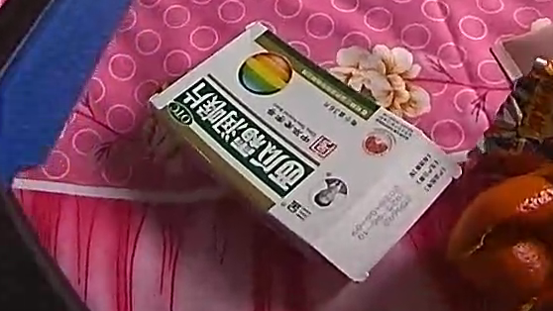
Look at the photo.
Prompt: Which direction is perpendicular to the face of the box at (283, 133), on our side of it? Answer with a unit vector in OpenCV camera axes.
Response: (-0.15, -0.45, -0.88)

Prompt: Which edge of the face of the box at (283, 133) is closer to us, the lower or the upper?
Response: Lower

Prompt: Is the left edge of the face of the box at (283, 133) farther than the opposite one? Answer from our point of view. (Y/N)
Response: Y

